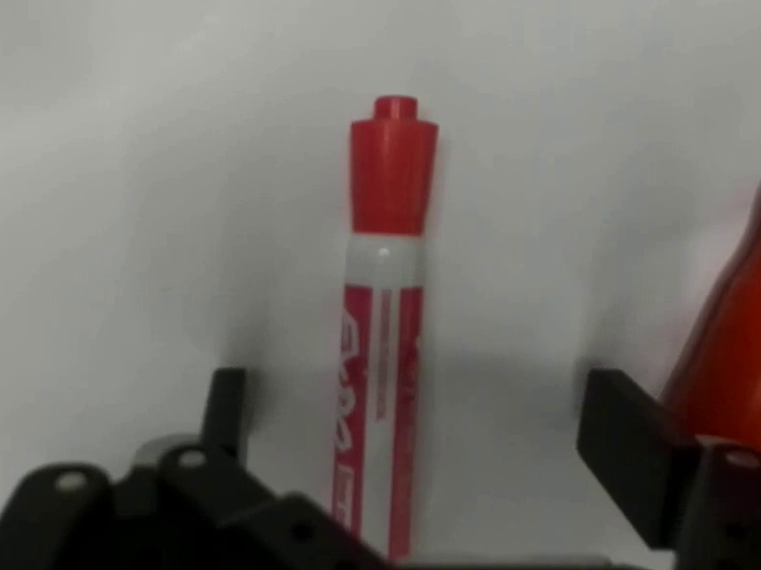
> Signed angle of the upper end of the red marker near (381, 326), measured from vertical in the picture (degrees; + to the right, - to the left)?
3
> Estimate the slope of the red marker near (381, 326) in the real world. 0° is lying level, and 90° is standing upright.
5°.
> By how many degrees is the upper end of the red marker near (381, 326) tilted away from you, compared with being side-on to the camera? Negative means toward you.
-4
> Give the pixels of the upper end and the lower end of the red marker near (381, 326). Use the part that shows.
(395, 96) and (368, 555)
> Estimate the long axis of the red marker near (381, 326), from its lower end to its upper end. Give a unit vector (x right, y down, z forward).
x=0.06, y=-1.00, z=-0.01
